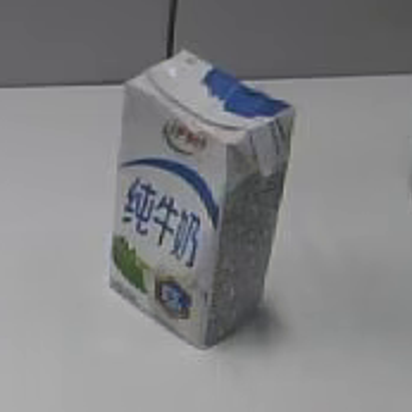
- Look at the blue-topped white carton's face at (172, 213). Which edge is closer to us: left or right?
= The right edge.
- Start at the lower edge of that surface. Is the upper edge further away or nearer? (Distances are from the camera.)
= Nearer.
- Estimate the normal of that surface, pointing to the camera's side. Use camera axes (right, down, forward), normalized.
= (-0.68, 0.29, -0.67)
